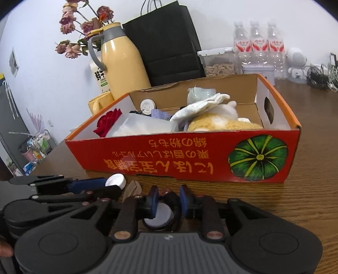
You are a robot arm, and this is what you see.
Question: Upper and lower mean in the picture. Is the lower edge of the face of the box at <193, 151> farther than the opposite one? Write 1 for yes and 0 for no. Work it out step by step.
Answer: Normal (right, down, forward): [-0.31, 0.59, -0.74]
Result: 1

